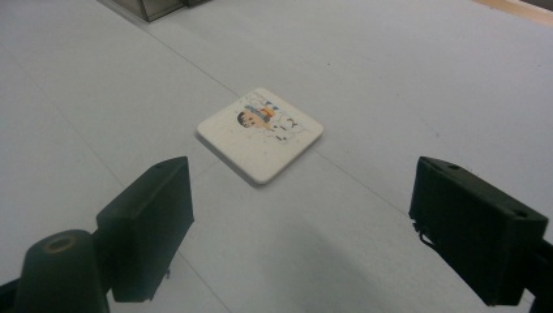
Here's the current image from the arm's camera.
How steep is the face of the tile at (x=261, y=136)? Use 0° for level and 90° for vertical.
2°
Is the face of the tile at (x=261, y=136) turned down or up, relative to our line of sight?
Up
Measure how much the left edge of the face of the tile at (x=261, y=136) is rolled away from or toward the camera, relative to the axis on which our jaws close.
Toward by 2°
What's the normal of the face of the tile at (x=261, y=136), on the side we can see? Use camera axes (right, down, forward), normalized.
[0.05, -0.57, -0.82]
